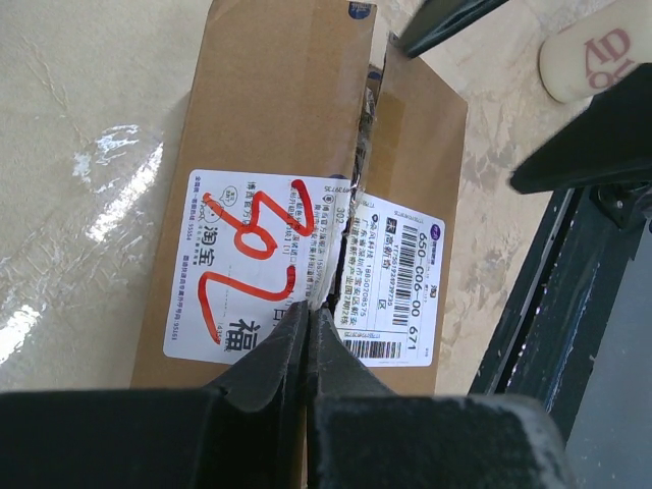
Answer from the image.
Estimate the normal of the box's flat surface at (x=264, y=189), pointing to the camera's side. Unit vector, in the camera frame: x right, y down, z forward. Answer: x=-0.12, y=-0.15, z=-0.98
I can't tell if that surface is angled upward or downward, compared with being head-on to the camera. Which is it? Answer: Upward
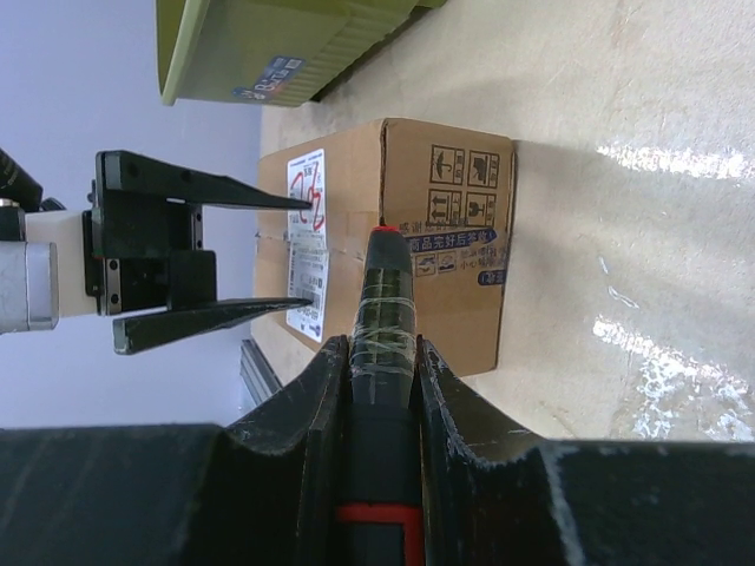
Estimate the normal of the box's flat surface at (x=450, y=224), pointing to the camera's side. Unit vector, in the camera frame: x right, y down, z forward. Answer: x=0.49, y=0.16, z=-0.86
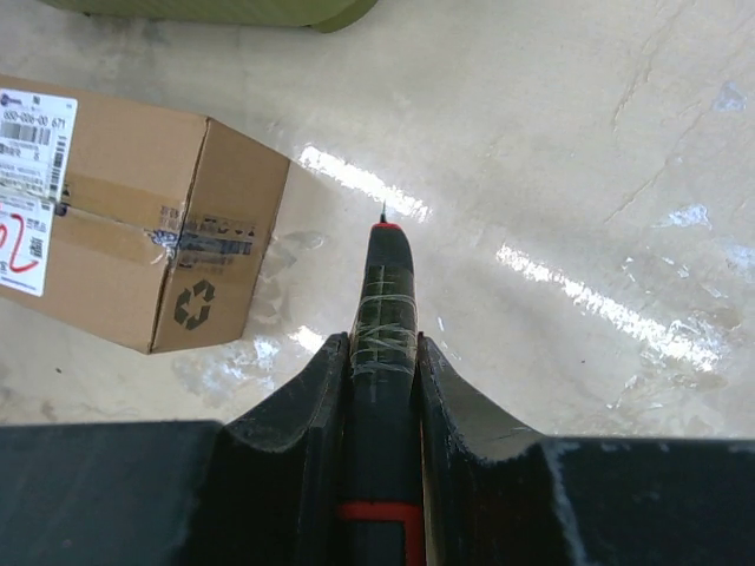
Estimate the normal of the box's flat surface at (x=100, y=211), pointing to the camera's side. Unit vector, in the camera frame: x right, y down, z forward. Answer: x=-0.31, y=-0.03, z=-0.95
